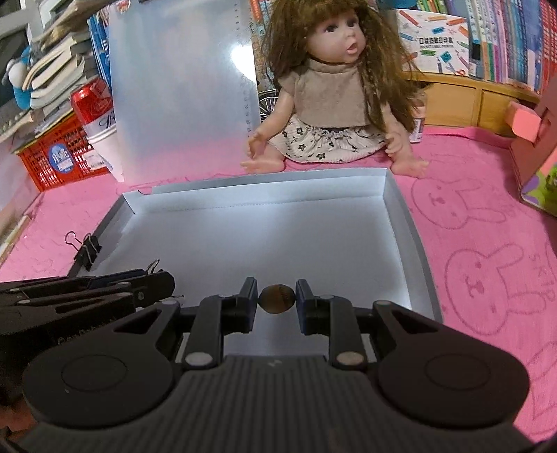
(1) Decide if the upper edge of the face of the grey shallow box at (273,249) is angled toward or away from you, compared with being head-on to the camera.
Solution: away
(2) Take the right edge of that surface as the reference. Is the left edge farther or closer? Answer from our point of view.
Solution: farther
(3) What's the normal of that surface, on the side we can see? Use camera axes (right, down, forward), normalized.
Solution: x=-0.16, y=-0.68, z=-0.72
